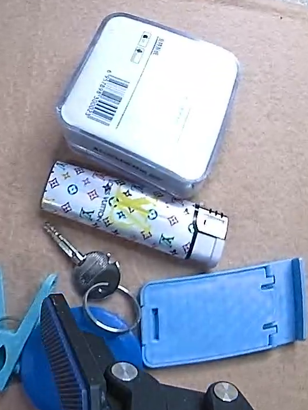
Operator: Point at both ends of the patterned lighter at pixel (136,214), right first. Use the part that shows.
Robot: (223,248) and (46,183)
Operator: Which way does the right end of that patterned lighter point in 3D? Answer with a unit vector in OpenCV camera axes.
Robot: [0.95, 0.33, 0.01]
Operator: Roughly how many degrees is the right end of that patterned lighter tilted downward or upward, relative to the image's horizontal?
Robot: Down by 20 degrees.
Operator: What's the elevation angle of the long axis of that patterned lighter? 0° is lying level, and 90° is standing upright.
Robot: 0 degrees.
